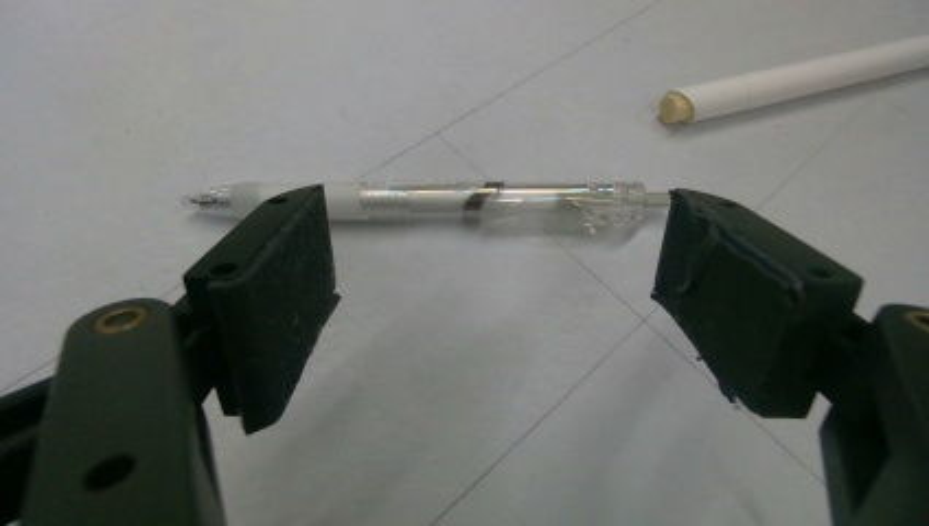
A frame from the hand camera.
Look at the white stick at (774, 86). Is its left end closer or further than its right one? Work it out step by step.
Ends: left (659, 111); right (928, 50)
Axis, right to left (right, down, forward): x=-0.95, y=0.25, z=-0.17
Result: Closer
